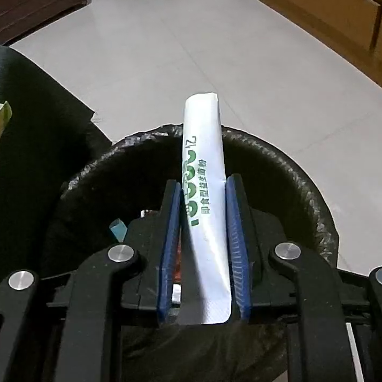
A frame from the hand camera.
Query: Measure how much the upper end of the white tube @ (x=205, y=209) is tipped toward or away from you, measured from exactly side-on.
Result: away by 28 degrees
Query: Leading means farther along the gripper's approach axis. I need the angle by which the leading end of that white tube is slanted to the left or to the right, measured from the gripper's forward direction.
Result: left by 3 degrees
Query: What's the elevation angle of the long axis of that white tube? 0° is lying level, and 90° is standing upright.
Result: 4 degrees
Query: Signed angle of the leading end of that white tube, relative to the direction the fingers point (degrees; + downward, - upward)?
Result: -33
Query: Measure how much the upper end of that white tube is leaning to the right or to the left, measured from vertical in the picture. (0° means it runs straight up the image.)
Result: left by 3 degrees
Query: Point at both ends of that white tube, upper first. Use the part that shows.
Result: (x=199, y=93) and (x=212, y=323)
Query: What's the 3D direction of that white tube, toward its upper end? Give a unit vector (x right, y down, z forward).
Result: [-0.03, -0.88, 0.47]
